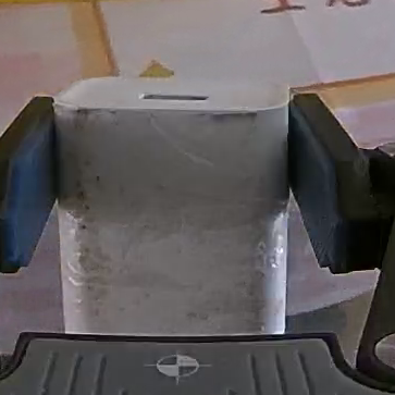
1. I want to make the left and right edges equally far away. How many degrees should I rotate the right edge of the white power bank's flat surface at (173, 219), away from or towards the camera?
turn it away from the camera by 2 degrees
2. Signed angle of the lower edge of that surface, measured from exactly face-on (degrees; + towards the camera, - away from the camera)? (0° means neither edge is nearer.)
-27
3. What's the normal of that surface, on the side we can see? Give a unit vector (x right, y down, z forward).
[0.00, 0.44, -0.90]
